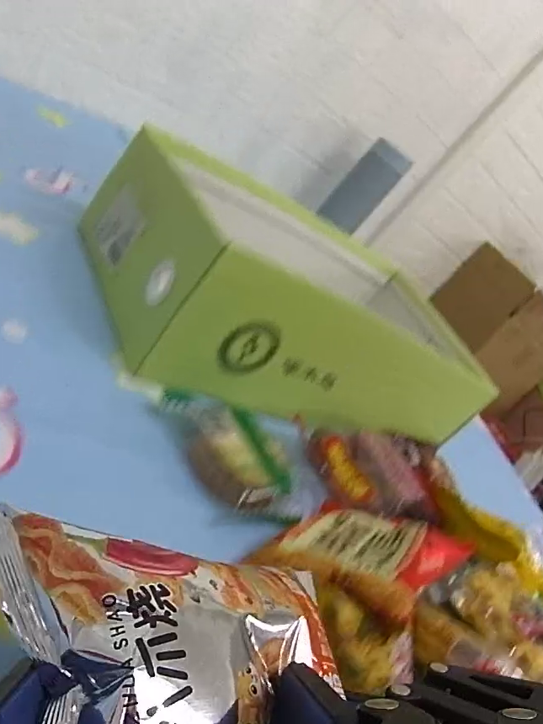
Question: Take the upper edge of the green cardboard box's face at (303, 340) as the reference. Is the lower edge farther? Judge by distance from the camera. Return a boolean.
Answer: True

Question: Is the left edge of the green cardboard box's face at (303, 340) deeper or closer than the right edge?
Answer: Closer

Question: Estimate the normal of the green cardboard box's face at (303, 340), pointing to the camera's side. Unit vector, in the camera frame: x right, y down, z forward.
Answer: (0.38, 0.65, -0.65)

